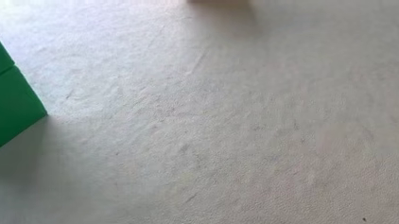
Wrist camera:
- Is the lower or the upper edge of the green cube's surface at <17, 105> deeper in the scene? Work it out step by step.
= Normal (right, down, forward): [0.75, 0.35, -0.55]
Result: the lower edge
